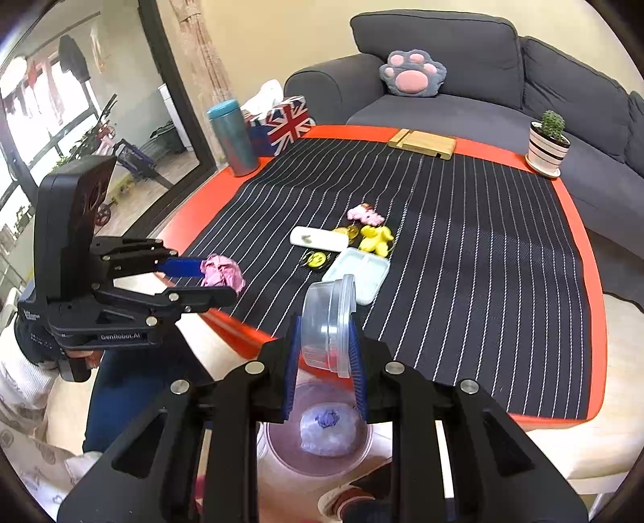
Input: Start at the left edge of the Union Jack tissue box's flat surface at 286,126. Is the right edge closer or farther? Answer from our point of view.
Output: farther
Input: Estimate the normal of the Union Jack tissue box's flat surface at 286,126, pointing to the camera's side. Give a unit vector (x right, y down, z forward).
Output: x=0.86, y=0.27, z=-0.42
